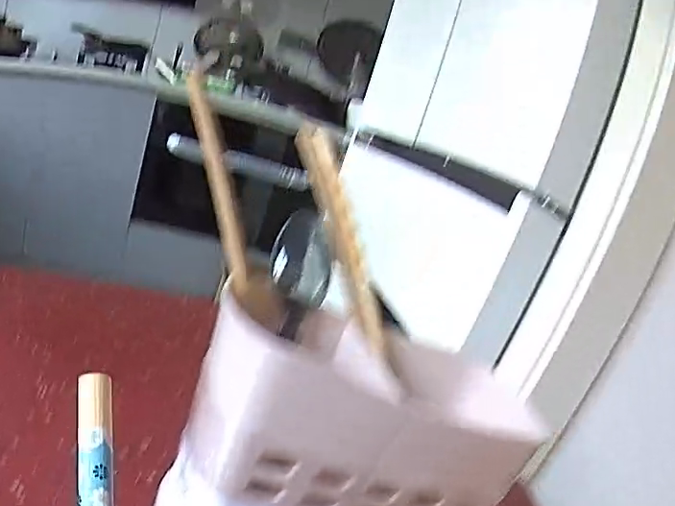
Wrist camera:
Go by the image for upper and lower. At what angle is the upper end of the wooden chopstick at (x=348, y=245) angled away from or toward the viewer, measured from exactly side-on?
11° away
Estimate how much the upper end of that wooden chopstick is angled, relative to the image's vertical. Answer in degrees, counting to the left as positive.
17
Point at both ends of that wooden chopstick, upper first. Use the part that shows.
(x=305, y=125) and (x=381, y=369)
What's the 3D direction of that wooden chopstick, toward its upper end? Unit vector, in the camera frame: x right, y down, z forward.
[-0.24, -0.96, 0.17]
